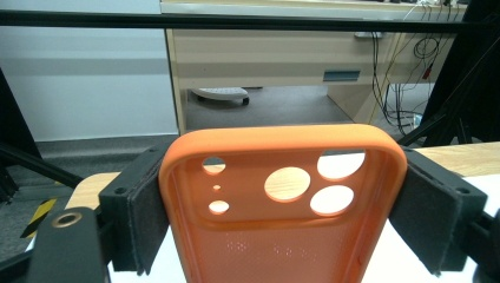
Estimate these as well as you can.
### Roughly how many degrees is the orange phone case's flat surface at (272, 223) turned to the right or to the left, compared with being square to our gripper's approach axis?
To the right by 2°.

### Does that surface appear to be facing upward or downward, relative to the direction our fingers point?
Downward.

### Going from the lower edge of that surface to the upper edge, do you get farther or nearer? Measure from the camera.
Nearer.

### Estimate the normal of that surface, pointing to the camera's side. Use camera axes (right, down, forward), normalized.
x=0.03, y=0.48, z=-0.88

